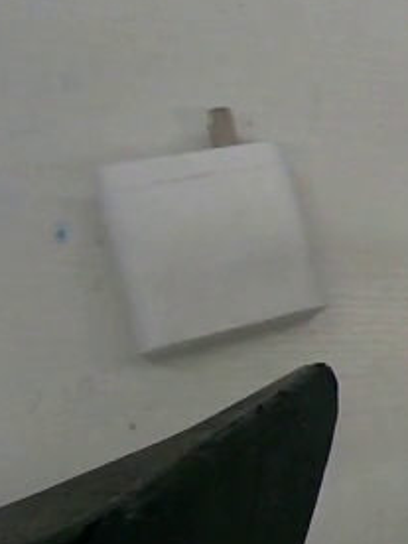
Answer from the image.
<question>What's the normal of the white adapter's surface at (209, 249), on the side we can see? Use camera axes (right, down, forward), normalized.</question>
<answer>(0.01, -0.19, -0.98)</answer>
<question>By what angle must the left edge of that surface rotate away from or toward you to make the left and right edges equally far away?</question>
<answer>turn it 1° away from me</answer>
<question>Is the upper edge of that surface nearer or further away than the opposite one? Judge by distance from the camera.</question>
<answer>further away</answer>
